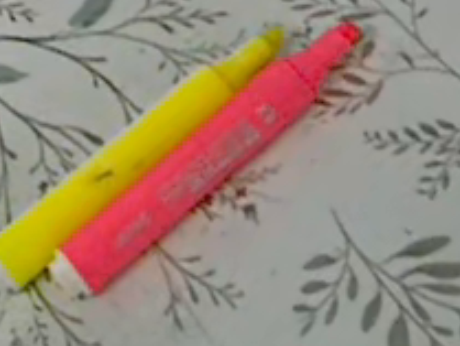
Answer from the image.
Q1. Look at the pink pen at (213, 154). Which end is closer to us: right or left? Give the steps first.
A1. Ends: right (358, 26); left (72, 278)
Axis, left to right (right, down, forward): [0.73, -0.65, 0.20]
Result: the left end

